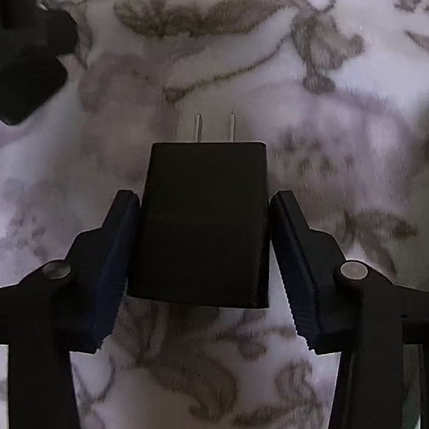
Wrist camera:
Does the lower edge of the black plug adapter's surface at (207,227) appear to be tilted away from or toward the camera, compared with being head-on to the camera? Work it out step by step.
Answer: Normal (right, down, forward): (-0.11, -0.37, -0.92)
Result: Toward.
